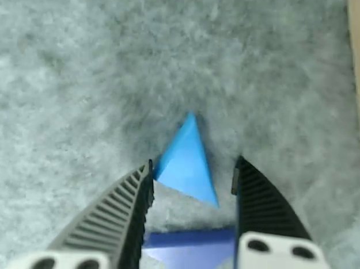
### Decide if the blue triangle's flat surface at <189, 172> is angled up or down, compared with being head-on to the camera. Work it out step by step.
Normal (right, down, forward): x=-0.08, y=0.37, z=-0.92
Result: Down

